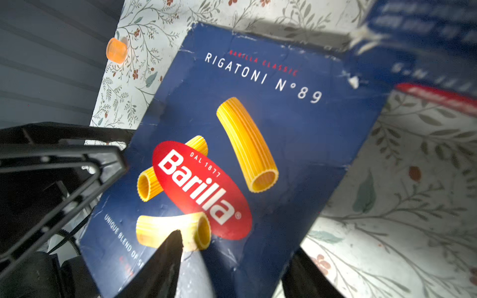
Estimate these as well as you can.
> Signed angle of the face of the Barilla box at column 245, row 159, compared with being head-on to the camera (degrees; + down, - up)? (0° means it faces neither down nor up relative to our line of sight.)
-12
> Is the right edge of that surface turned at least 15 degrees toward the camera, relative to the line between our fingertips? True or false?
true
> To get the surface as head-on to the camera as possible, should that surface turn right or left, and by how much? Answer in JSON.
{"turn": "right", "degrees": 20}
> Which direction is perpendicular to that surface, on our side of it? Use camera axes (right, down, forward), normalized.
(-0.37, -0.25, -0.89)
